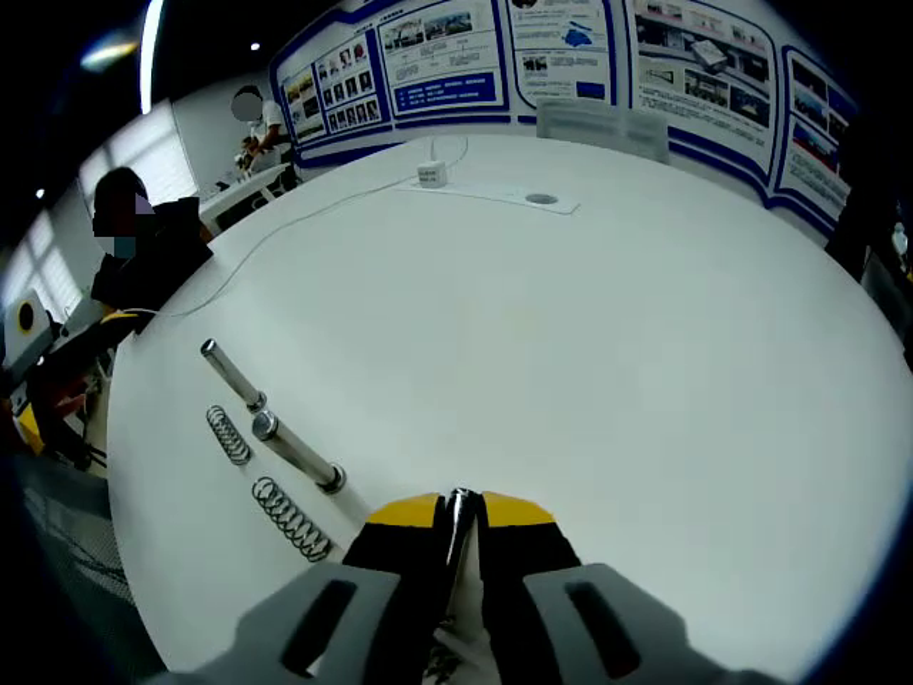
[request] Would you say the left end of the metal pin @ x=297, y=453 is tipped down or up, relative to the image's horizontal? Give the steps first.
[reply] Ends: left x=254, y=416; right x=342, y=487
Result: Up
